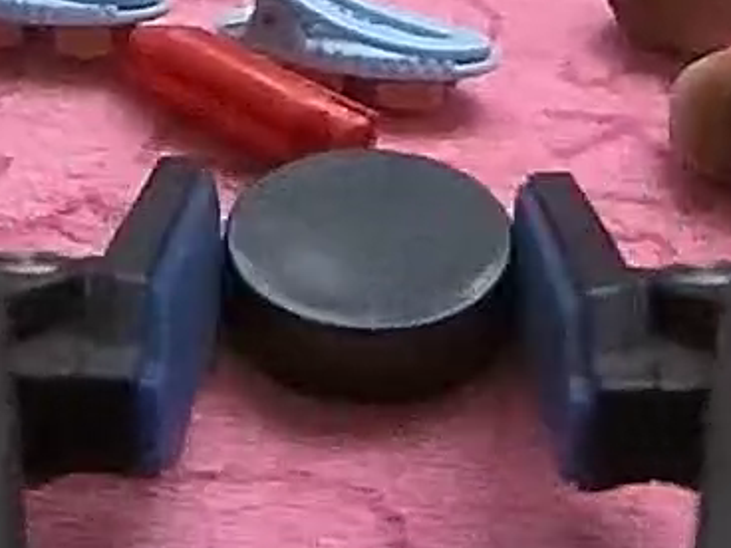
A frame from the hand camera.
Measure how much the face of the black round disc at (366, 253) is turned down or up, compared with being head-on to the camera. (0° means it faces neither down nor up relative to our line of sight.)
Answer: 42 degrees up
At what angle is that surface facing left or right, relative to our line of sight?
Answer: 3 degrees right
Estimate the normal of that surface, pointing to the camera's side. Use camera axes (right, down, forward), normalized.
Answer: [0.03, -0.66, -0.75]
